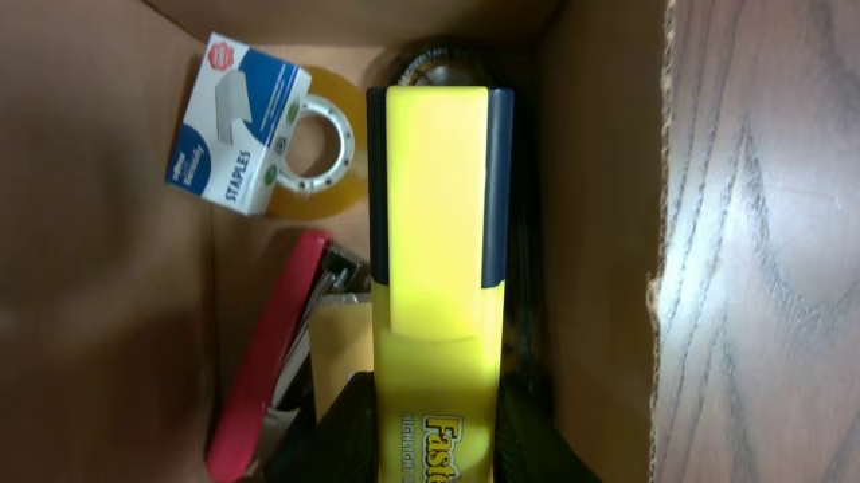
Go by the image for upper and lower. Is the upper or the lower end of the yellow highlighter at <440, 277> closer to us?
the upper end
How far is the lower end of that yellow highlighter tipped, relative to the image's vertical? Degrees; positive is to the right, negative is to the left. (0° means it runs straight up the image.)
0
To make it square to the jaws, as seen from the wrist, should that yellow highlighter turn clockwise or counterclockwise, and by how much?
turn it clockwise by 1 degree
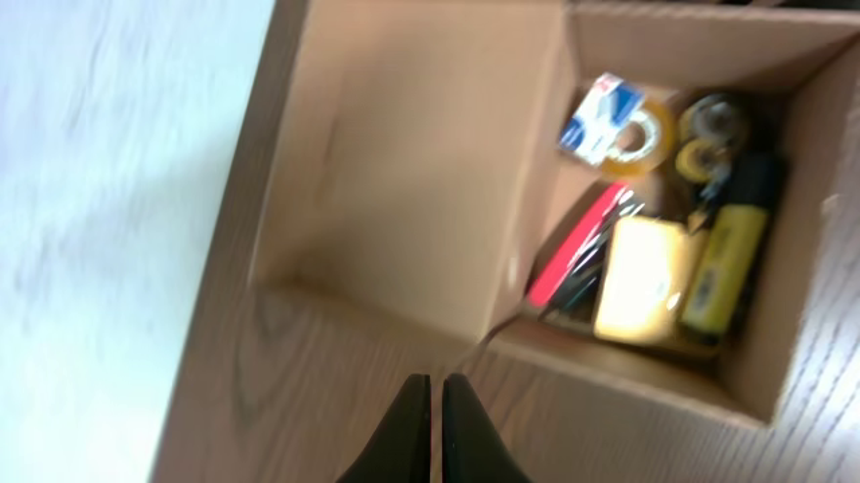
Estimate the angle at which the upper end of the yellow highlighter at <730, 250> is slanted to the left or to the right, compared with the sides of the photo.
to the right by 20 degrees
